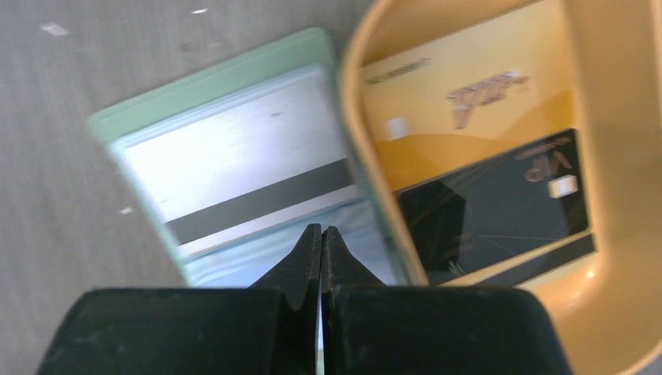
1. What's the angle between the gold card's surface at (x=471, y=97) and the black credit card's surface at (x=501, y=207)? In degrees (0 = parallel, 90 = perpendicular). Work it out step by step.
Normal (right, down, forward): (0.08, 0.32, -0.94)
Other normal: (0.08, 0.30, -0.95)
Result: 1°.
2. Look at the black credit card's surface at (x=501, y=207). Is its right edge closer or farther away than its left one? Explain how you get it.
Normal (right, down, forward): (0.08, 0.30, -0.95)
Result: Farther away.
